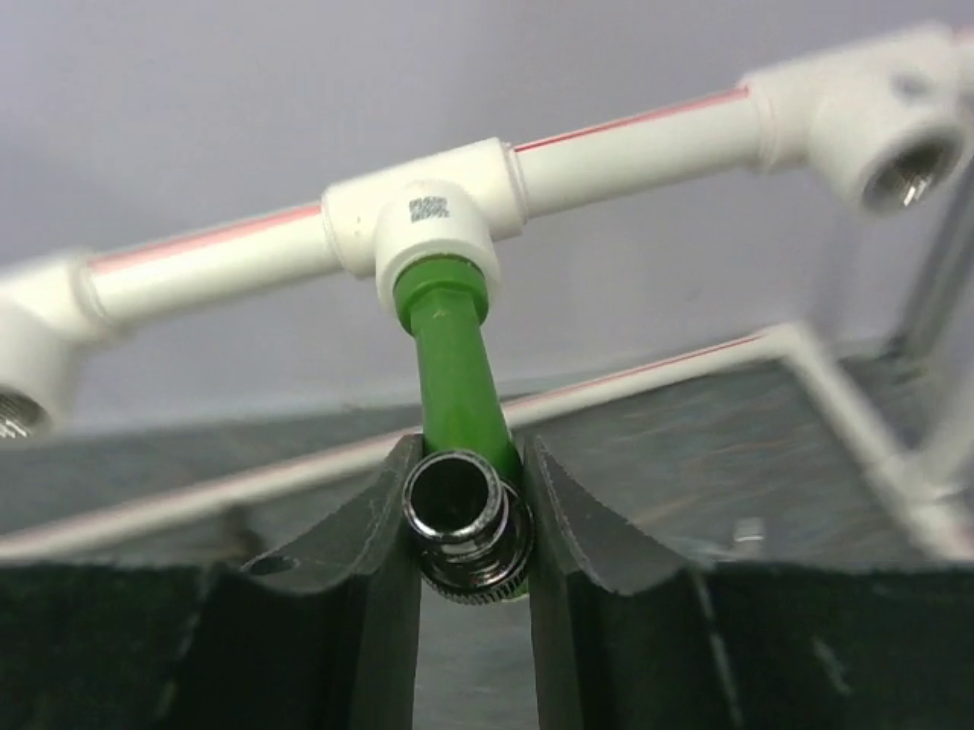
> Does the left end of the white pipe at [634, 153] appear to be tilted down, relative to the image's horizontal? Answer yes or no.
Yes.
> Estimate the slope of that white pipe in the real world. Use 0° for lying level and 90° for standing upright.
1 deg.
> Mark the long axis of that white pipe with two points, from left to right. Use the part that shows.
[522, 184] and [760, 119]
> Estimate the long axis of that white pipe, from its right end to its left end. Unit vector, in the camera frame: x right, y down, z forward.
(-0.96, 0.28, -0.03)
